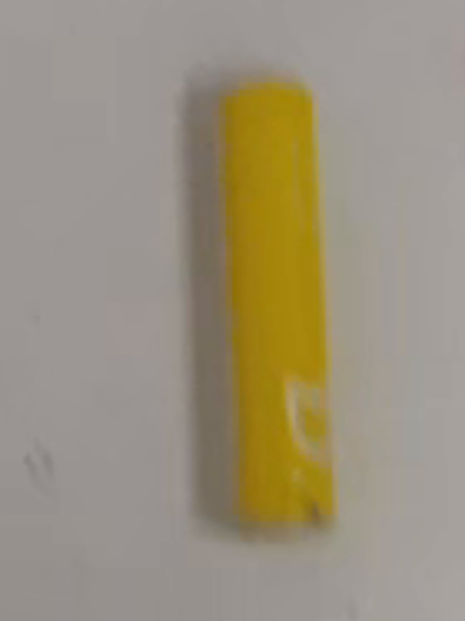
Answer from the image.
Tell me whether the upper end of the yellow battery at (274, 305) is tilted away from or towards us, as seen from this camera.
away
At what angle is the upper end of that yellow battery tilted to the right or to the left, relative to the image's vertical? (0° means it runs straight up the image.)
3° left
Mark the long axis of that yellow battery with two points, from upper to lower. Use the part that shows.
(261, 80) and (287, 532)
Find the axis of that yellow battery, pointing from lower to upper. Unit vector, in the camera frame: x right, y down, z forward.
(-0.05, -0.96, 0.27)
